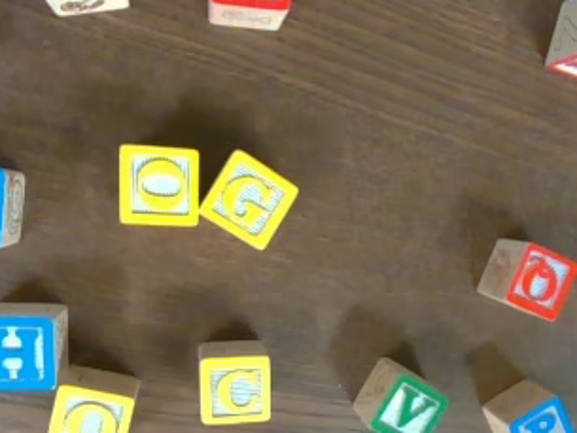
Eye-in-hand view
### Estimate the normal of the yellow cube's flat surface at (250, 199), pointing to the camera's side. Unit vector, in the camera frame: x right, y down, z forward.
(0.14, 0.03, -0.99)

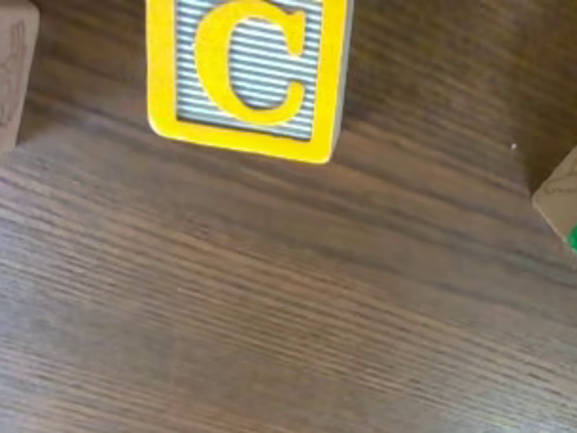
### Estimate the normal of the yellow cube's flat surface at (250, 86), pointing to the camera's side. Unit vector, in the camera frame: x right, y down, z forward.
(-0.12, 0.29, -0.95)

